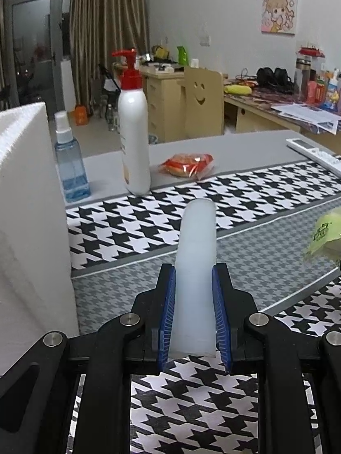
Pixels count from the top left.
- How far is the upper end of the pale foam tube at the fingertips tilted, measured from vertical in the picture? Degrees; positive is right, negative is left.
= 3
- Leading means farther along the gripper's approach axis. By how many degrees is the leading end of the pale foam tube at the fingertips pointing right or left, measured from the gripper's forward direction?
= Right by 3°.
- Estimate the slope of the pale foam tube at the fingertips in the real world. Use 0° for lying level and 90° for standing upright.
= 12°.
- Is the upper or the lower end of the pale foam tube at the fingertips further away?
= Upper.
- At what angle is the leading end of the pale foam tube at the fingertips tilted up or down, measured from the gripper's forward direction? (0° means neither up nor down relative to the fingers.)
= Up by 32°.
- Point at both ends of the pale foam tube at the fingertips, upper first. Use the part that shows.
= (199, 199) and (191, 360)
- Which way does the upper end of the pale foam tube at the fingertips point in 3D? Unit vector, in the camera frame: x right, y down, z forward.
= x=0.10, y=-0.79, z=0.61
